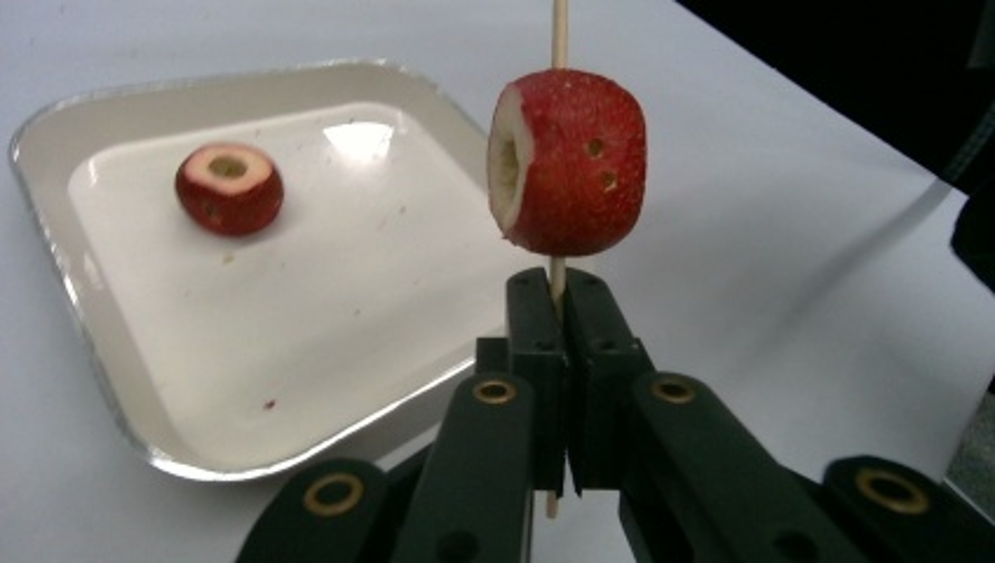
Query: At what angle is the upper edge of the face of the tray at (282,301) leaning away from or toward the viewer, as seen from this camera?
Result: 36° away
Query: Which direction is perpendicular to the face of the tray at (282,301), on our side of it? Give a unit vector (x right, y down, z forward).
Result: [0.26, -0.61, -0.75]
